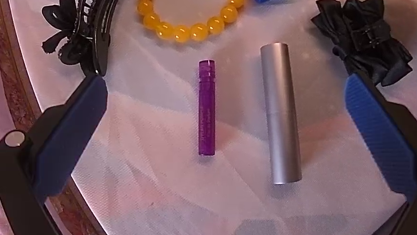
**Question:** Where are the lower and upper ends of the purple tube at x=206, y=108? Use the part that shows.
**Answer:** x=206, y=155 and x=207, y=60

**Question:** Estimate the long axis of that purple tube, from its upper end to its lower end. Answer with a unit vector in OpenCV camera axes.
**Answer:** x=-0.01, y=1.00, z=-0.08

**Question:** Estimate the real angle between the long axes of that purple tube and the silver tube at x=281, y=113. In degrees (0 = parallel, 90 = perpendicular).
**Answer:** 4°.

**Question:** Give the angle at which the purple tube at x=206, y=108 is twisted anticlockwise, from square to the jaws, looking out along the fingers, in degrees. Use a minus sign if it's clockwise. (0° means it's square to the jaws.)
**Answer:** 0

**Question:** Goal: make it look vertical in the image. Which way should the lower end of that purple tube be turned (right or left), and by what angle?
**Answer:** 0°.

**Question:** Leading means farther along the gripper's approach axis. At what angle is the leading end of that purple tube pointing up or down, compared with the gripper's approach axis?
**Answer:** 46° up.

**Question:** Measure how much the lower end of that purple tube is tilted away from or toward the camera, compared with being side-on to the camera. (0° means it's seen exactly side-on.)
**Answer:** 6° toward.

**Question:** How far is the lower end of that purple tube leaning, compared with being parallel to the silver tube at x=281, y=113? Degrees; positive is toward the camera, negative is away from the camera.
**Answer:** 1

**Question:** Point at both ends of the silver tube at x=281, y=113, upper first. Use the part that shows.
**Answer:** x=272, y=43 and x=287, y=183

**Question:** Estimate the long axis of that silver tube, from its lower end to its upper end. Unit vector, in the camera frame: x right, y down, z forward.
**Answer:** x=-0.06, y=-1.00, z=0.05

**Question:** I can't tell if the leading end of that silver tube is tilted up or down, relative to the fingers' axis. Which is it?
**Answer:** Up.

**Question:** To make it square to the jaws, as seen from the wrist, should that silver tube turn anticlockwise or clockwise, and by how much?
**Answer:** Turn it 6° clockwise.

